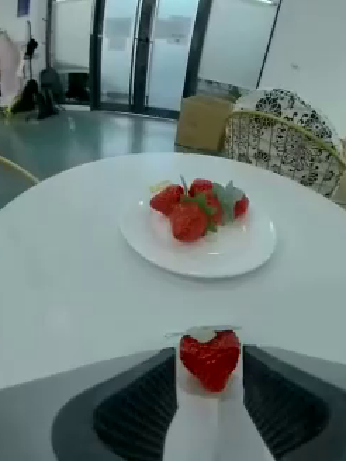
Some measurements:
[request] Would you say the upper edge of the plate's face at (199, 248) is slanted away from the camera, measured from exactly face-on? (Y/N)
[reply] Y
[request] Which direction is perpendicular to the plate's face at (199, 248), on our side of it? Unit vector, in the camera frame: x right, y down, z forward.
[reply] (0.07, -0.77, -0.63)
